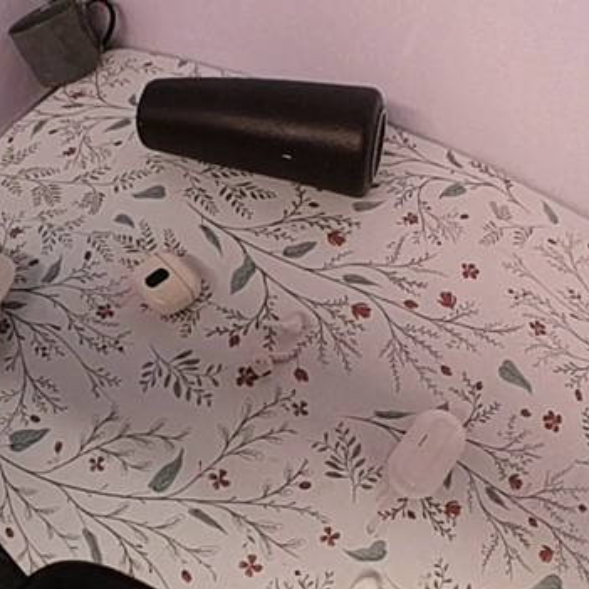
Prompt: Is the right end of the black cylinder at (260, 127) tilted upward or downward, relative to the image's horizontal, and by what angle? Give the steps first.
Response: Ends: right (382, 151); left (137, 110)
Result: 10 degrees down

